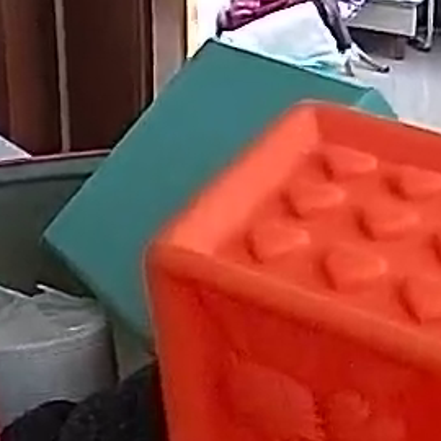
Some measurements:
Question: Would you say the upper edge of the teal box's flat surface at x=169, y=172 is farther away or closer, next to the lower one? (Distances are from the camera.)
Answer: farther away

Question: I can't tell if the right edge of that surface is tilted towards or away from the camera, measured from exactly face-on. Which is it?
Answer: towards

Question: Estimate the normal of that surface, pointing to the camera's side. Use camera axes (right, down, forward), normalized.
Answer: [-0.57, -0.63, -0.53]

